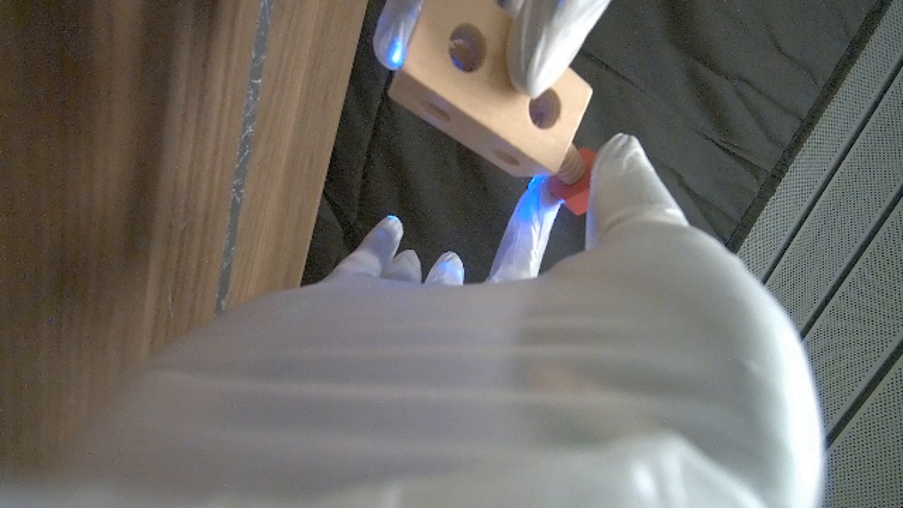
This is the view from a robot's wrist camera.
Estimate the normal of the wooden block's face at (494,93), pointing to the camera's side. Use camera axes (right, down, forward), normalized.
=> (0.19, 0.13, -0.97)
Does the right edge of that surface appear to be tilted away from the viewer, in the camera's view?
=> yes
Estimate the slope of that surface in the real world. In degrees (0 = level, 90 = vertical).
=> 86 degrees
